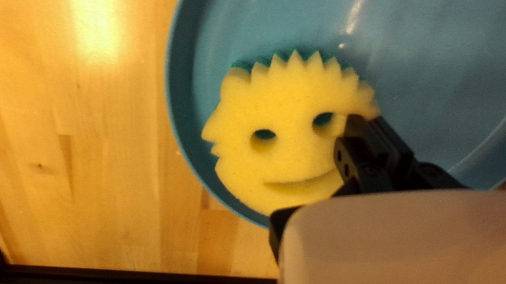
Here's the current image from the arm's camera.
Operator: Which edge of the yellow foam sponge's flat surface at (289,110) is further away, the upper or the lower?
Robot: Lower
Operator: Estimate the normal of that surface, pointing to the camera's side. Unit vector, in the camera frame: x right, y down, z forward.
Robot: (-0.02, 0.43, -0.90)
